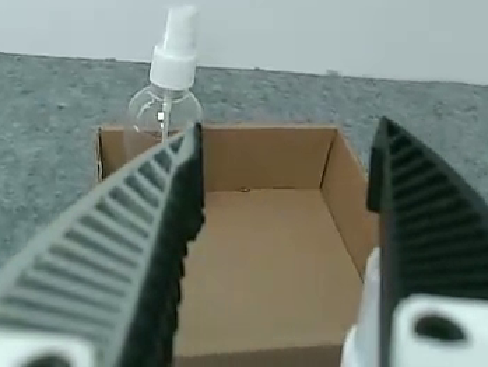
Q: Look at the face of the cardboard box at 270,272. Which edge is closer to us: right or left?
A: Left
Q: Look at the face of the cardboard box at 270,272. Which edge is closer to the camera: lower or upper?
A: Lower
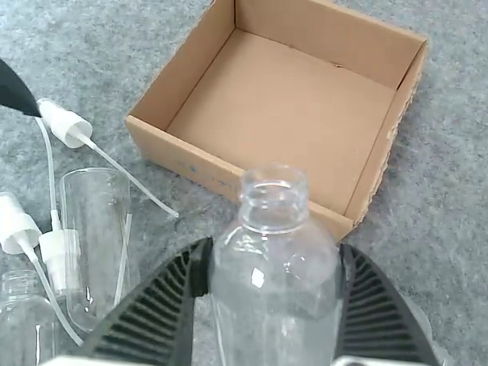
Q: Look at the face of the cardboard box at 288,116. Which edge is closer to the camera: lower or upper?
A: Lower
